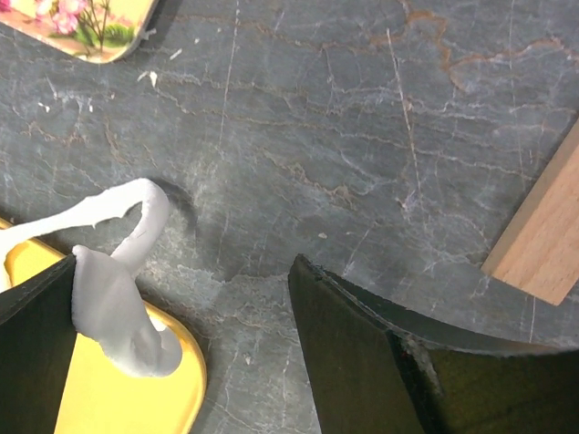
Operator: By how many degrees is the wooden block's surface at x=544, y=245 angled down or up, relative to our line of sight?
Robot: 5° down.
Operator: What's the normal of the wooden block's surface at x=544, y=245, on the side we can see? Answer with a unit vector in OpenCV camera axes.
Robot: [-0.15, 0.02, -0.99]
